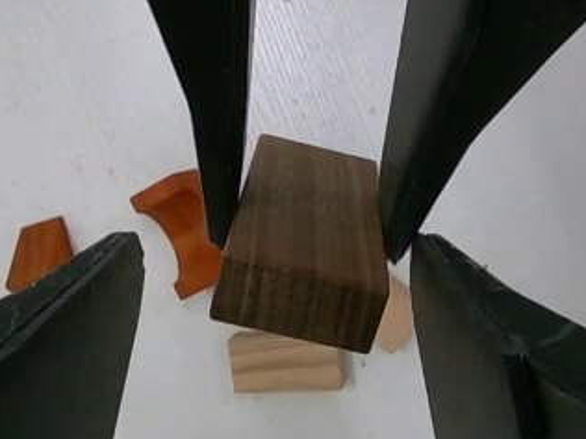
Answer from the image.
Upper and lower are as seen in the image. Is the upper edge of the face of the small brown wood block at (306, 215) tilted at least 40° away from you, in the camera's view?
yes
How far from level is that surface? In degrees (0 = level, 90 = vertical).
74°
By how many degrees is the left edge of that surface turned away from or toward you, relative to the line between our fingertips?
toward by 11°
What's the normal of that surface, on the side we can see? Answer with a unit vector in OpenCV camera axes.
[0.18, -0.86, -0.47]
